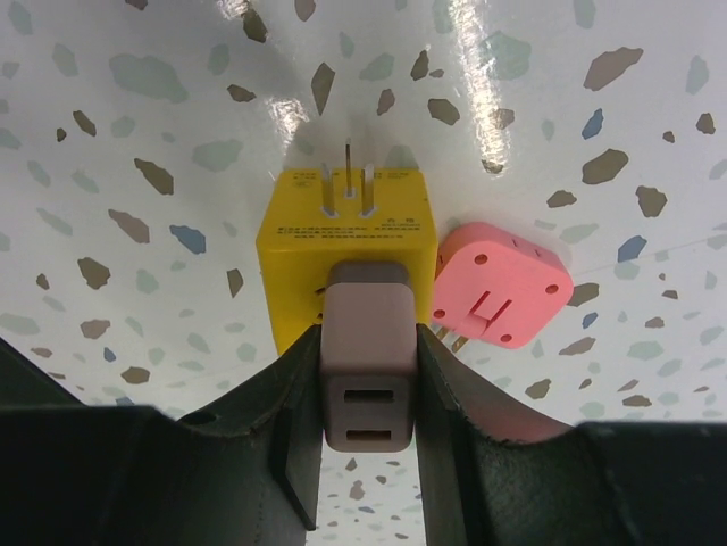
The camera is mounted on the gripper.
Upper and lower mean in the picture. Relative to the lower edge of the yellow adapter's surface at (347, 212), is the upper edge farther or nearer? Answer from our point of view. Farther
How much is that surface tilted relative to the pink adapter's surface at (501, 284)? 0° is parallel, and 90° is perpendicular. 84 deg
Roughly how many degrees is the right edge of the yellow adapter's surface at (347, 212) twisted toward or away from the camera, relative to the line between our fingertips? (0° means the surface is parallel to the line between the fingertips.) 2 deg away from the camera
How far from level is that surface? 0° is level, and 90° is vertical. 85 deg
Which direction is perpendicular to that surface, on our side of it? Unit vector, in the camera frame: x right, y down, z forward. (0.01, -0.74, -0.68)
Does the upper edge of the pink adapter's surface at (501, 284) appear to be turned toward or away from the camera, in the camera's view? Toward the camera
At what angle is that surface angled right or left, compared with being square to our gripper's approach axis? 1 deg right
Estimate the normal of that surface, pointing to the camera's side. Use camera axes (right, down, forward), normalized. (0.00, 0.60, -0.80)
